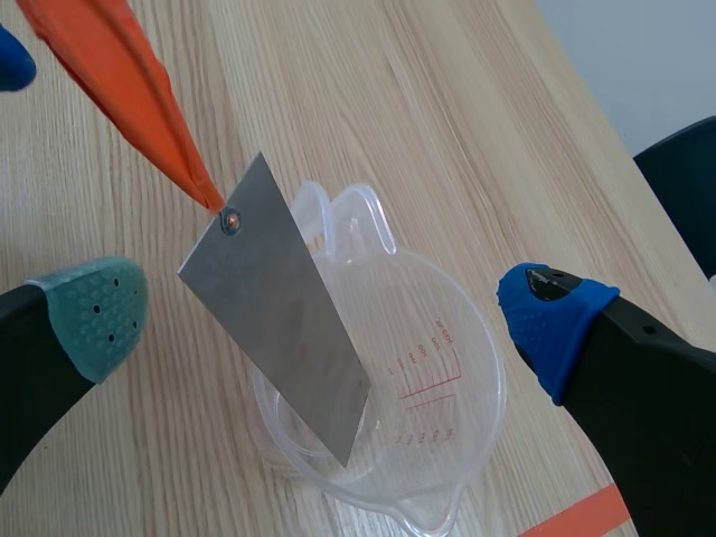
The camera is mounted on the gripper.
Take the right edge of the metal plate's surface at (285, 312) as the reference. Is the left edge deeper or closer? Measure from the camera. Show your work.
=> Normal (right, down, forward): (0.92, 0.12, -0.37)
Result: Closer
